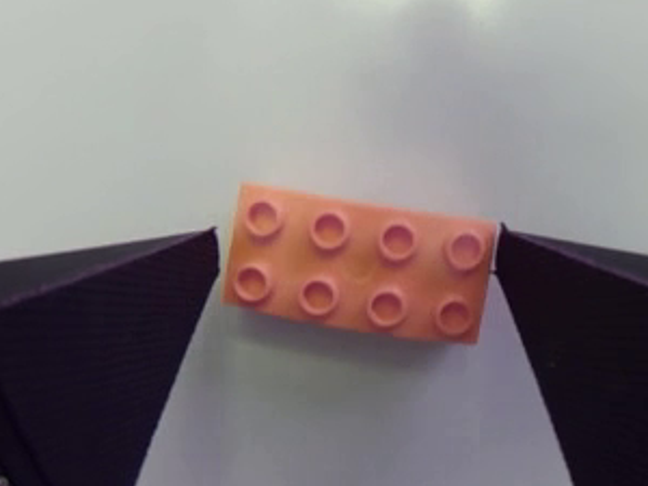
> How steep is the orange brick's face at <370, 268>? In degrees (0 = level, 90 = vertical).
6°.
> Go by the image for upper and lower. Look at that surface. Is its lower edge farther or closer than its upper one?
Farther.
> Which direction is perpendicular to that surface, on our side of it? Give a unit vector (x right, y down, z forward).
(-0.16, 0.10, -0.98)
